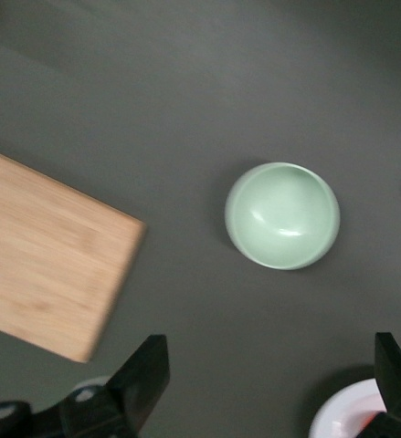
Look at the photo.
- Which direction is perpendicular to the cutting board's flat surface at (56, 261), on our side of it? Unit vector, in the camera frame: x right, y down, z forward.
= x=-0.25, y=0.19, z=-0.95
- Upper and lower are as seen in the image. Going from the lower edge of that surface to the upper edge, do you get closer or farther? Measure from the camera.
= Closer
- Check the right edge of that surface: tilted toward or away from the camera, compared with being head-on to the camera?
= Toward
